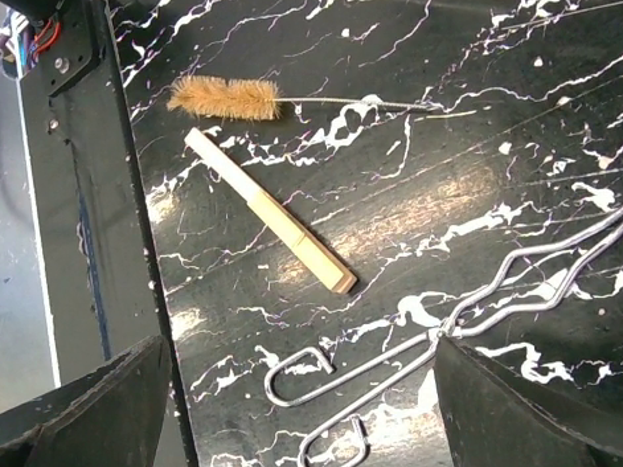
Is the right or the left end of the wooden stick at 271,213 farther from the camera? left
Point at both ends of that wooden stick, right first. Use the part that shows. 348,289 and 189,132
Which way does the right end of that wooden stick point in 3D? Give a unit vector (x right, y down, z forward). [0.60, 0.57, -0.57]
